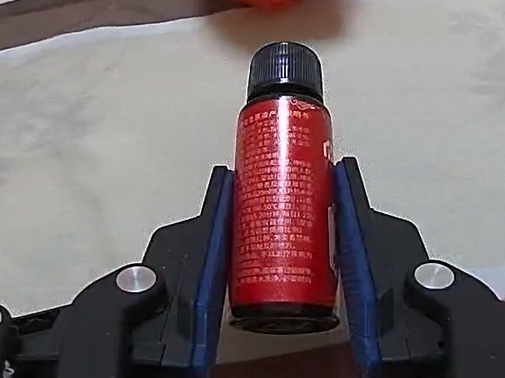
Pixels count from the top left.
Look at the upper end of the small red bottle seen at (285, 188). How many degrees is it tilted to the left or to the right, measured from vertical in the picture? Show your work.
Ends: upper (285, 42); lower (284, 333)
Result: 0 degrees
